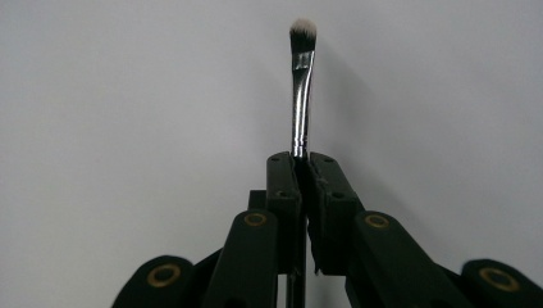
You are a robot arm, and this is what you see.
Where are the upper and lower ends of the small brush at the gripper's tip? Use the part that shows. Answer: <304, 19> and <299, 159>
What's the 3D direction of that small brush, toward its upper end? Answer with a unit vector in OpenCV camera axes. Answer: x=0.01, y=-0.96, z=-0.27
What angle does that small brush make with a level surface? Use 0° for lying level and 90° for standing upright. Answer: 26°
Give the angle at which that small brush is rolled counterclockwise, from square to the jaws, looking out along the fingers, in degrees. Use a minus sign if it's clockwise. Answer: 0
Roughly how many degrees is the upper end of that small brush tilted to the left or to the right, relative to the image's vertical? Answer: 2° right
